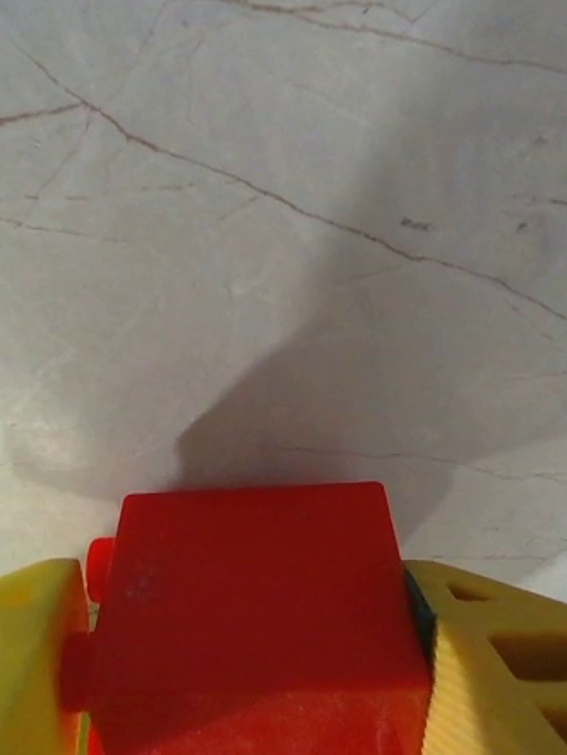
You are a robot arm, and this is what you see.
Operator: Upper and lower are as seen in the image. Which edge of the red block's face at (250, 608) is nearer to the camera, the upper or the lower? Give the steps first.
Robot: Normal (right, down, forward): [0.03, -0.84, -0.54]
Result: lower
